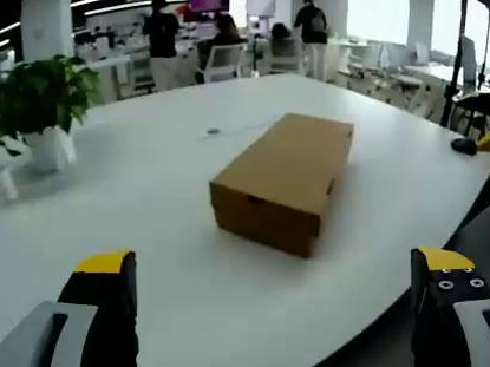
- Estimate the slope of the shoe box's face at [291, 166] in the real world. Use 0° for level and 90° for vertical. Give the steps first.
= Normal (right, down, forward): [-0.05, -0.80, -0.60]
Up: [-0.05, -0.81, -0.59]
Result: 0°
